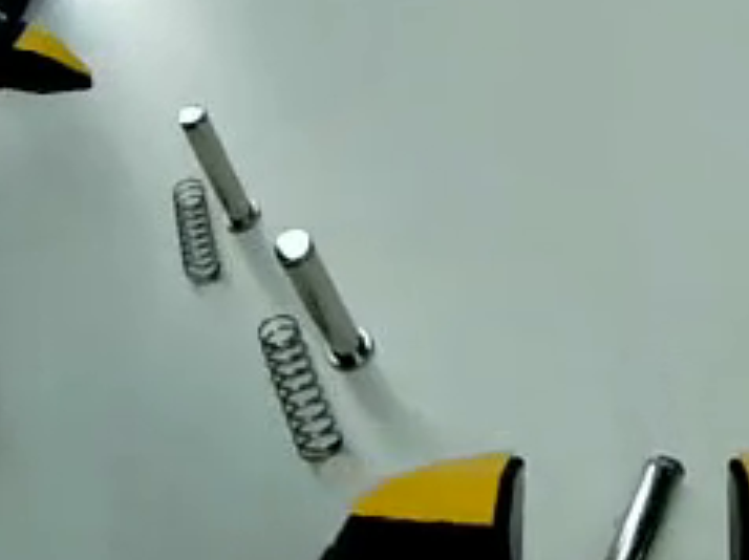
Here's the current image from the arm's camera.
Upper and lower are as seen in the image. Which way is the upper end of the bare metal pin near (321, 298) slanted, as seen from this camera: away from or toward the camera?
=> toward the camera
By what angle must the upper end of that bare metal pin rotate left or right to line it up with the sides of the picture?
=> turn it right by 29°
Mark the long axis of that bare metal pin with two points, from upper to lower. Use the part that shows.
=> (285, 231) and (360, 365)
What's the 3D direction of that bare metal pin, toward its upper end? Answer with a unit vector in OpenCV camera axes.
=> [-0.26, -0.58, -0.77]
